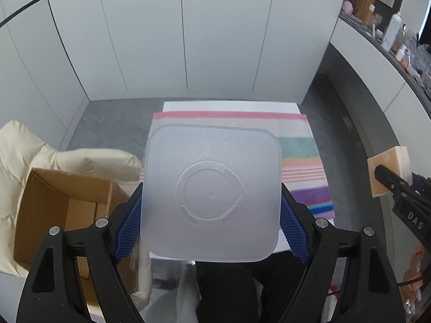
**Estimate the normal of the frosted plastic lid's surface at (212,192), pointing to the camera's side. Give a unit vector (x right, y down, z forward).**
x=0.02, y=-0.13, z=-0.99

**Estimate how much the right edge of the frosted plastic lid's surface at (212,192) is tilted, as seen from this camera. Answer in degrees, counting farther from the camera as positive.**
0

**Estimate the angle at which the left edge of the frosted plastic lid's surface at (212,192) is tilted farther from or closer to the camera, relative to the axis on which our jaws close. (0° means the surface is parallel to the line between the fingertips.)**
1 degree farther from the camera

